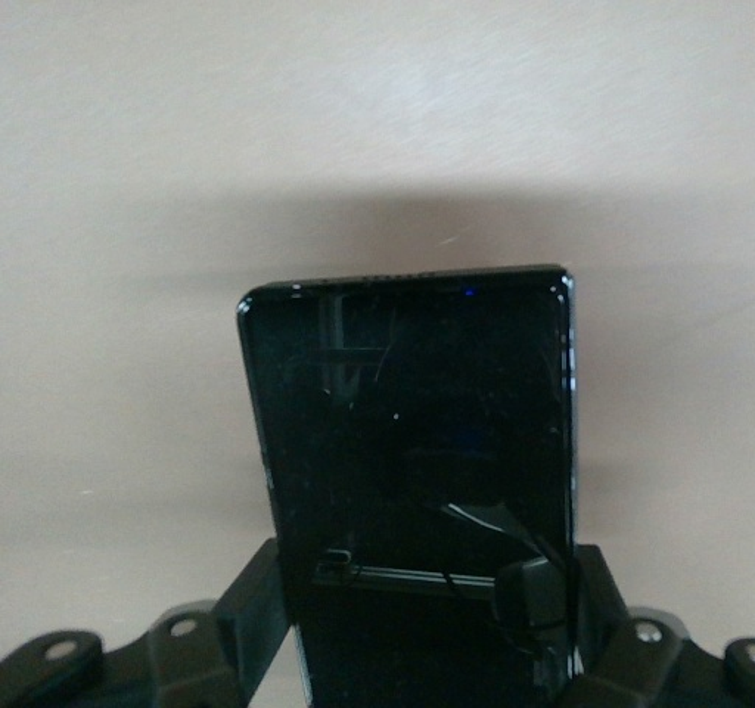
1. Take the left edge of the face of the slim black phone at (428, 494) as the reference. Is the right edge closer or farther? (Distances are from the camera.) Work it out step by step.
Normal (right, down, forward): x=-0.24, y=0.26, z=-0.94
Result: Closer.
